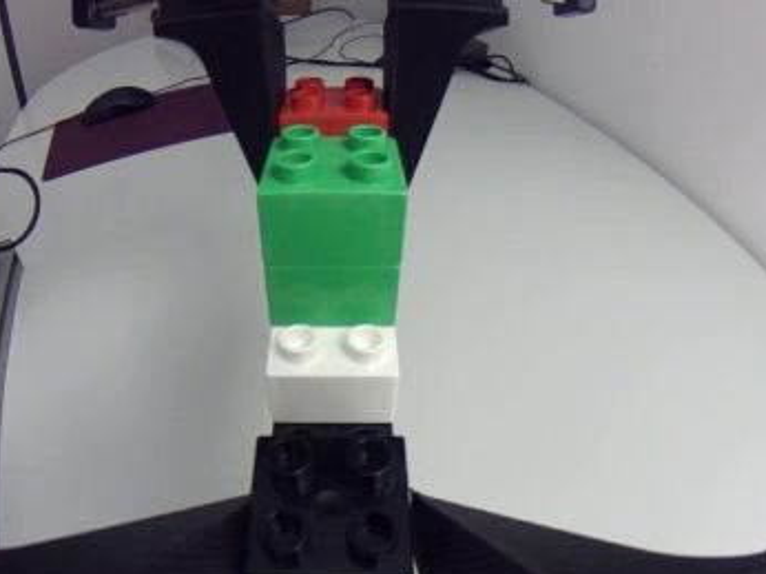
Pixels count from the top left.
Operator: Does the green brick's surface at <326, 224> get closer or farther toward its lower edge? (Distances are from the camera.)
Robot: farther
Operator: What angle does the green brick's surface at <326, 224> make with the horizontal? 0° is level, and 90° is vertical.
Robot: 84 degrees
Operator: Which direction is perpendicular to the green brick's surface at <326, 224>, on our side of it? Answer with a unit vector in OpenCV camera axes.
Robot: (0.06, 0.57, -0.82)
